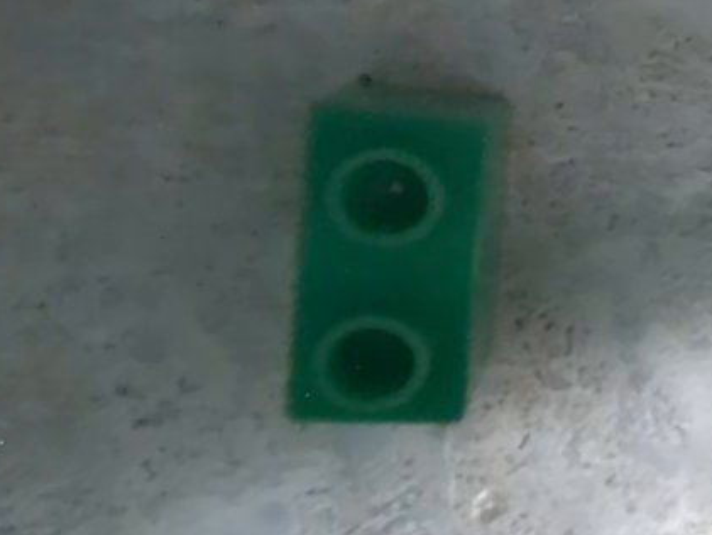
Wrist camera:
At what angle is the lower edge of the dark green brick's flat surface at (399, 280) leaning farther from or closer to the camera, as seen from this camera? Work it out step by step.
Normal (right, down, forward): (-0.26, 0.21, -0.94)
Result: 13° farther from the camera
